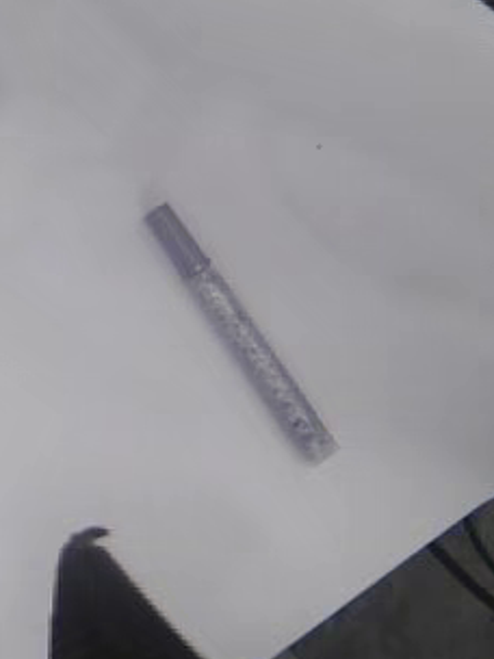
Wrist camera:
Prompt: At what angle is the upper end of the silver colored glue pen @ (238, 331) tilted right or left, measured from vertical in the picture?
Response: 35 degrees left

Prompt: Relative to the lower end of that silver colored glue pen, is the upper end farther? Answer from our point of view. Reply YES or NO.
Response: NO

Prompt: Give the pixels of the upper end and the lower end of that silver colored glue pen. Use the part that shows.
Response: (154, 209) and (326, 459)

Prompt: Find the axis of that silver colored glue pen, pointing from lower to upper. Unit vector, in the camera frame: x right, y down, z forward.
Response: [-0.54, -0.82, -0.18]

